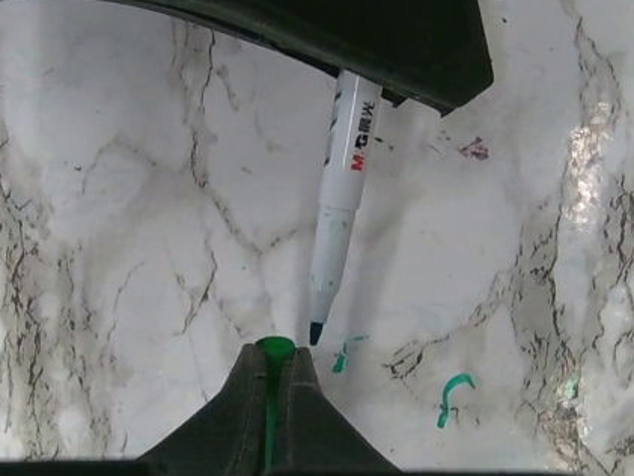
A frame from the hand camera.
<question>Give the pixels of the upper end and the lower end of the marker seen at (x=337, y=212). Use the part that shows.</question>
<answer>(x=360, y=73) and (x=314, y=344)</answer>
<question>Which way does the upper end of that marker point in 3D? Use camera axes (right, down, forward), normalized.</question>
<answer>x=0.15, y=-0.95, z=-0.25</answer>
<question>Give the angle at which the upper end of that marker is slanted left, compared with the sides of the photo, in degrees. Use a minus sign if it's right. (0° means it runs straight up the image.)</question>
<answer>-10</answer>
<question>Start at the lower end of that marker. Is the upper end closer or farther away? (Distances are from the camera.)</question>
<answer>closer</answer>
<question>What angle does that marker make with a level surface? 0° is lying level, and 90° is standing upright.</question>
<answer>17 deg</answer>
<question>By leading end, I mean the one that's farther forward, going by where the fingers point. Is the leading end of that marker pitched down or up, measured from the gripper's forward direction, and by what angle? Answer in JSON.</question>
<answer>{"direction": "up", "degrees": 60}</answer>
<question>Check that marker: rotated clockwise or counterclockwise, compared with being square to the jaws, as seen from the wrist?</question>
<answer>clockwise</answer>
